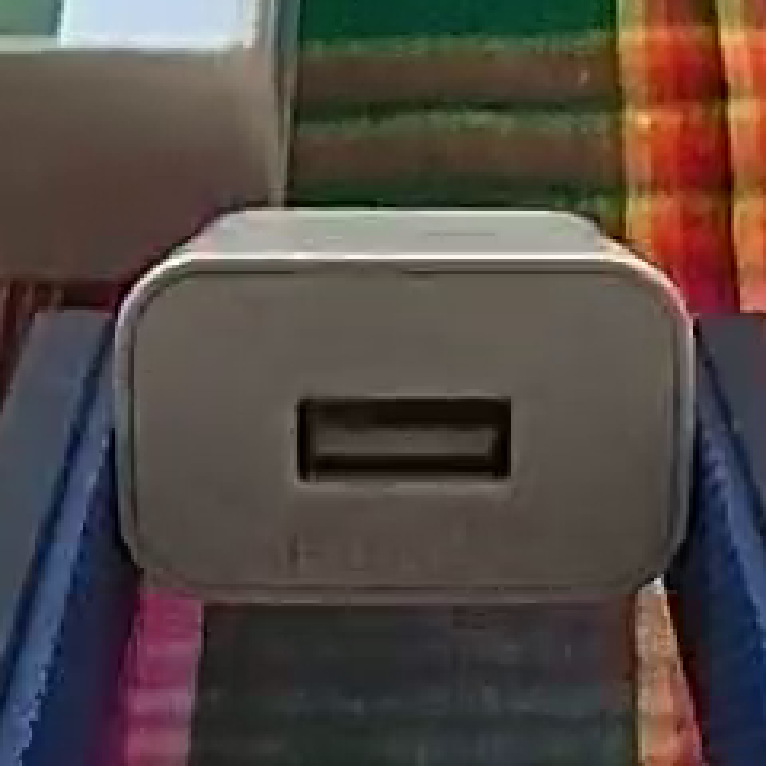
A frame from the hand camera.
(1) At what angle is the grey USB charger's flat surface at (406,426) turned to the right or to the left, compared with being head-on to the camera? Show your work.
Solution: Normal (right, down, forward): x=-0.01, y=0.21, z=-0.98
Result: 0 degrees
